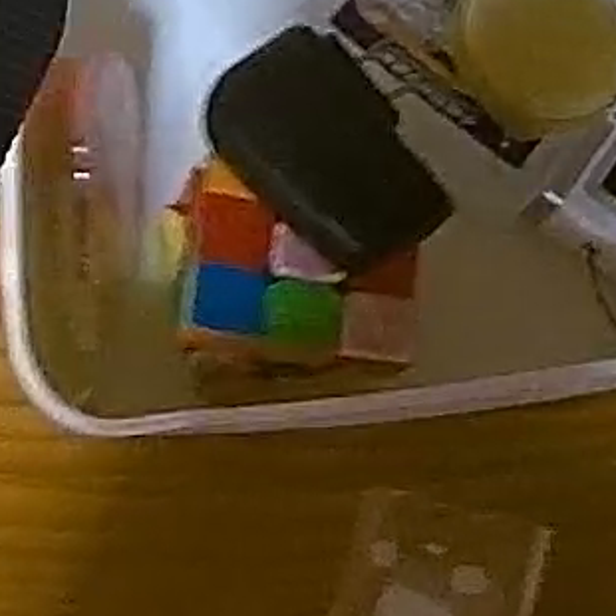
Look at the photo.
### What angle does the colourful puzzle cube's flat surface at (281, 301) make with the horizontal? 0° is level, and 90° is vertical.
3°

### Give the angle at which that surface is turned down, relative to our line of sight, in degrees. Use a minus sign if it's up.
-15

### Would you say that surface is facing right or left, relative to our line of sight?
right

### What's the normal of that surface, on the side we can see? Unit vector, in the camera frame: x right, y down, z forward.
[0.21, -0.26, -0.94]

